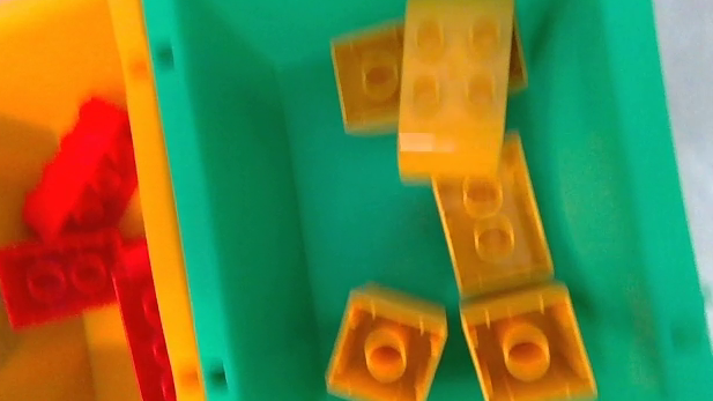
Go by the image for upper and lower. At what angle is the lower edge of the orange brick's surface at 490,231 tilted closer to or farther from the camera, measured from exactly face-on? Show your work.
Normal (right, down, forward): [-0.19, -0.10, -0.98]
Result: 2 degrees closer
